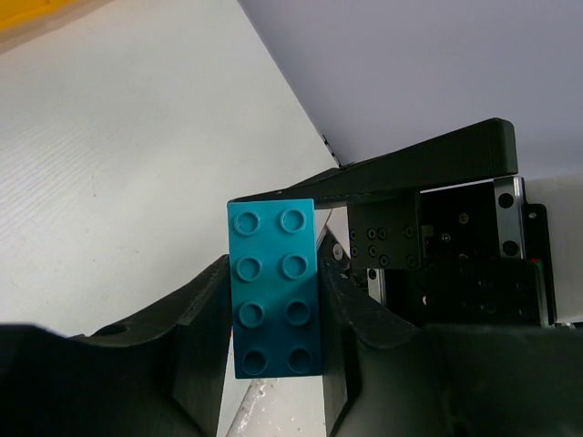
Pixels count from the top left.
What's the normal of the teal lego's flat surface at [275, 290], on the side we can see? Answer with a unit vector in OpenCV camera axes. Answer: (0.07, -0.11, -0.99)
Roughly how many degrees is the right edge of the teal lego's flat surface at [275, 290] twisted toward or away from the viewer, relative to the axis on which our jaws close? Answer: 3 degrees away.
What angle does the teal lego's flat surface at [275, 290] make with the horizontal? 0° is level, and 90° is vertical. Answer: 46 degrees.
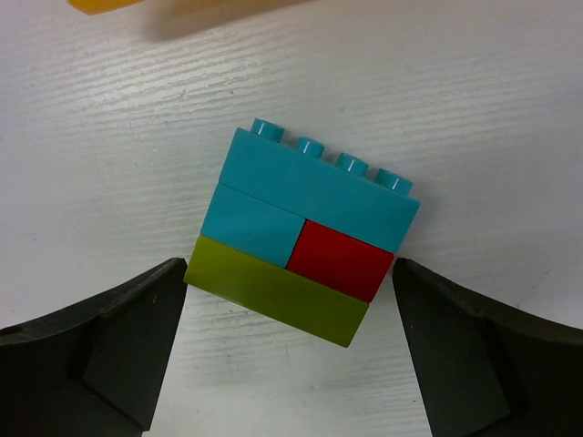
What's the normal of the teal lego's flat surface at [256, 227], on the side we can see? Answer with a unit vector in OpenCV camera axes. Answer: (-0.08, 0.19, -0.98)
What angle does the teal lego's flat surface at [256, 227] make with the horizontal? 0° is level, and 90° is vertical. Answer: 2 degrees.
